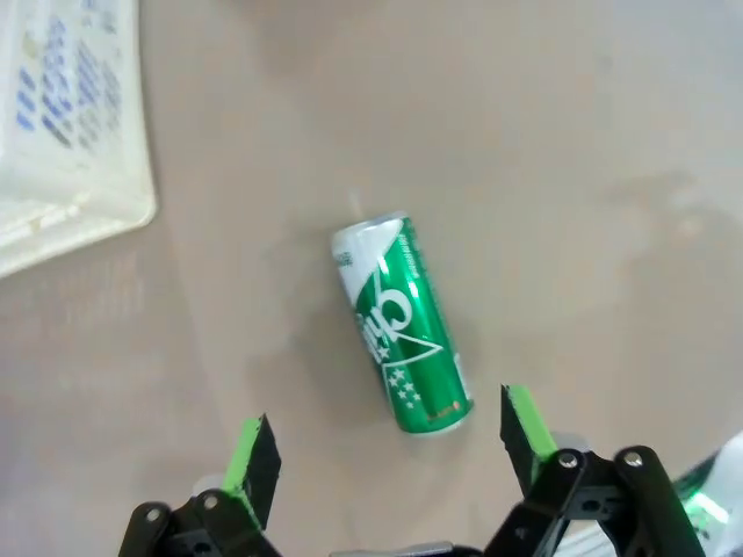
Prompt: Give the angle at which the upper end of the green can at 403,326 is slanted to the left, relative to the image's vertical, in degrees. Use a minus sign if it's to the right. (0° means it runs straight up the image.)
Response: 19

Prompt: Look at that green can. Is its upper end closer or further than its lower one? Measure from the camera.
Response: closer

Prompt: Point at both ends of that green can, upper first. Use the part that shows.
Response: 367,220 and 439,432

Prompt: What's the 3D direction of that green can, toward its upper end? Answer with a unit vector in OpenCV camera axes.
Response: (-0.33, -0.94, -0.08)

